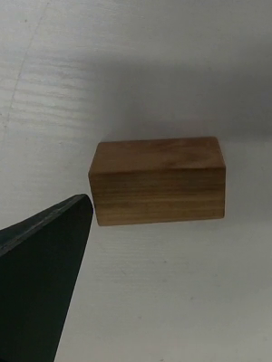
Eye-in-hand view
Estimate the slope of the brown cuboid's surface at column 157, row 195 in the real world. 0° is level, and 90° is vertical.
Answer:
1°
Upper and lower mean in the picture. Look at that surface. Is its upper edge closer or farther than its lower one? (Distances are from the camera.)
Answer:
Closer
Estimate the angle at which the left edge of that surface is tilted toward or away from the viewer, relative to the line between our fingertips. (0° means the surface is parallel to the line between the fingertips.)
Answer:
Toward by 5°
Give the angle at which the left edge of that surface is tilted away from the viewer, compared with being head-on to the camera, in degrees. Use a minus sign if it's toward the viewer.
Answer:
2
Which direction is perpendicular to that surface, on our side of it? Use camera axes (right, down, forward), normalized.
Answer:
x=-0.07, y=0.54, z=-0.84
